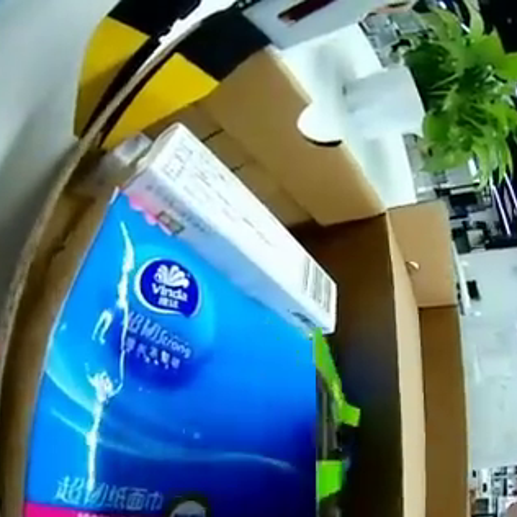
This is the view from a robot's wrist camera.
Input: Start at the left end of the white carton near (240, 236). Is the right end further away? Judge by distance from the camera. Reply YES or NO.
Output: YES
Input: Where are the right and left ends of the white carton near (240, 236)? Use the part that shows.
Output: (338, 325) and (141, 154)
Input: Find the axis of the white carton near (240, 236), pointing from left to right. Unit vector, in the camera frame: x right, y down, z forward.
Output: (0.62, 0.56, 0.55)
